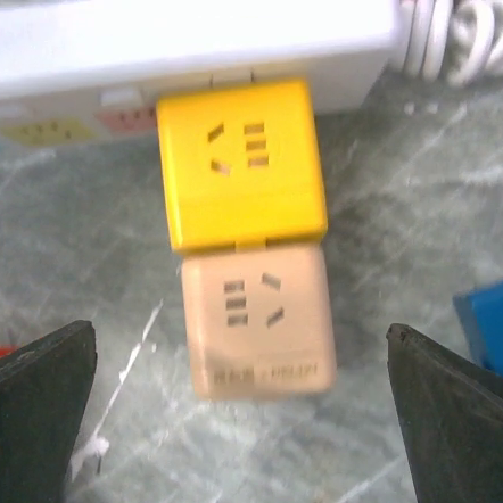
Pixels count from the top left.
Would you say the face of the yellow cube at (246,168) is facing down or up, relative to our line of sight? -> Up
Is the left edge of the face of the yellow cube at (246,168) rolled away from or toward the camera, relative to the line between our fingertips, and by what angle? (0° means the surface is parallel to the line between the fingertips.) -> 4 degrees away
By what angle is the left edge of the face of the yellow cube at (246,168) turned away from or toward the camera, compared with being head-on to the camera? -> 6 degrees away
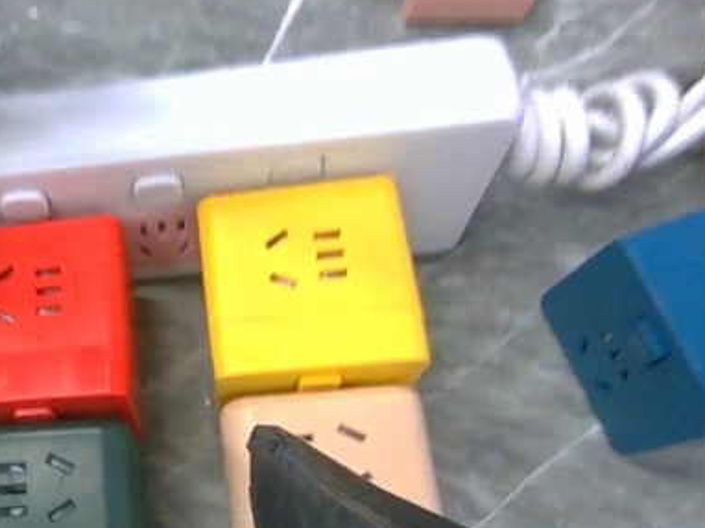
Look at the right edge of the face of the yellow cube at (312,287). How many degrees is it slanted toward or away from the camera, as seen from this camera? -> 6 degrees away
